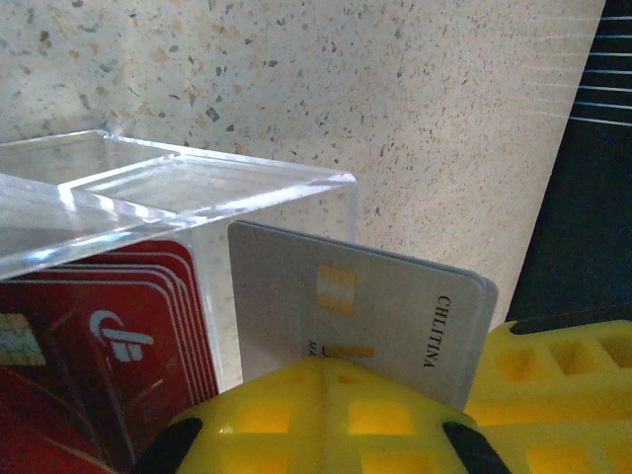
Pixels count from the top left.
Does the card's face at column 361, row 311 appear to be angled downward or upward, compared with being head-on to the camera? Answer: downward
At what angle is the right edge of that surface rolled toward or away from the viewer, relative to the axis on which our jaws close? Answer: 28 deg toward the viewer
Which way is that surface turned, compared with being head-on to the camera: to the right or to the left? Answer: to the left
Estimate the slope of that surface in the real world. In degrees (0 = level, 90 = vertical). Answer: 75 deg
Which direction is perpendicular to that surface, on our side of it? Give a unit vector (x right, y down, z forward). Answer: [-0.49, 0.35, -0.80]
